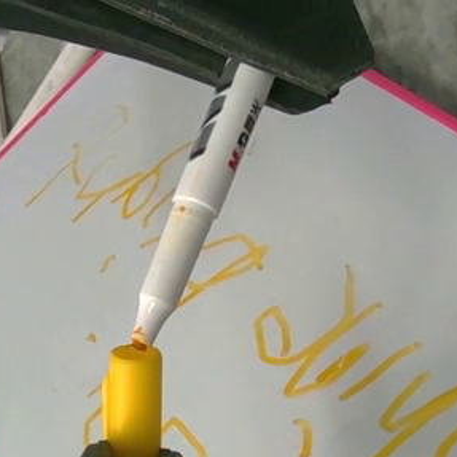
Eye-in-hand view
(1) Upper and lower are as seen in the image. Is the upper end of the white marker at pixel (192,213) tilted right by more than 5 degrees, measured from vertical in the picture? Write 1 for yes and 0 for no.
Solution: 1
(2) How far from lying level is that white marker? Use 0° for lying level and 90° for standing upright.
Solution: 22 degrees
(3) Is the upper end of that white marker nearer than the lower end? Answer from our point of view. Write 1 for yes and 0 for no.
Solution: 0
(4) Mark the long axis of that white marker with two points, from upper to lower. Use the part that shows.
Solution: (251,66) and (139,346)
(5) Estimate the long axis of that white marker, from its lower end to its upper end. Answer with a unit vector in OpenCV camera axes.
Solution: (0.35, -0.89, 0.28)
